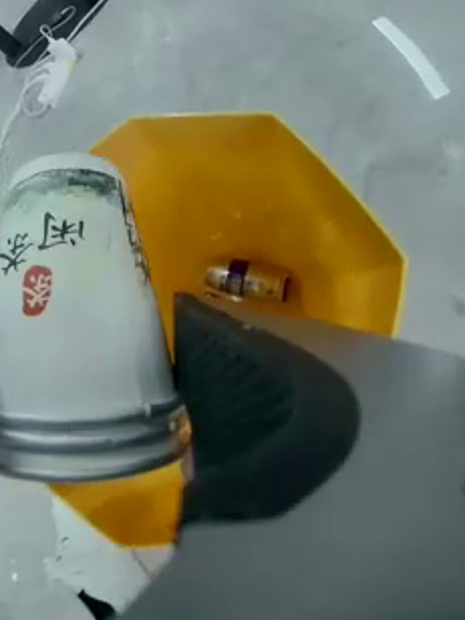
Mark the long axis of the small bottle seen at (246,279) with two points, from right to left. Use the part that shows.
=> (288,286) and (206,272)
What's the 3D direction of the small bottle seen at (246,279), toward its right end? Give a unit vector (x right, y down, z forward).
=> (0.96, 0.21, -0.17)
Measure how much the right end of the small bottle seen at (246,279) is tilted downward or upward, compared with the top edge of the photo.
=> 10 deg downward
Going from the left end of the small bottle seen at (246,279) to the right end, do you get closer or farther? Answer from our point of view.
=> closer
